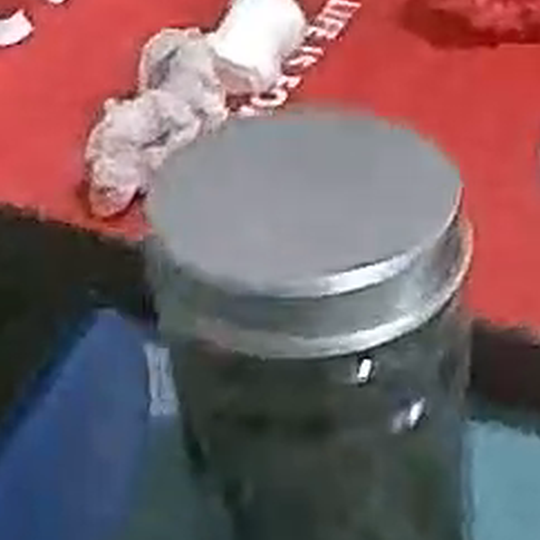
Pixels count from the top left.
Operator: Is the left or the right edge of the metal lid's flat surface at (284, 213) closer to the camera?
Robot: The right edge
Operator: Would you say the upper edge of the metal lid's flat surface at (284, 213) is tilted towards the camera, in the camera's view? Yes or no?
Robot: No
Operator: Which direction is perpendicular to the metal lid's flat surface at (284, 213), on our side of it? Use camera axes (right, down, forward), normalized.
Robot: [-0.10, -0.78, -0.62]
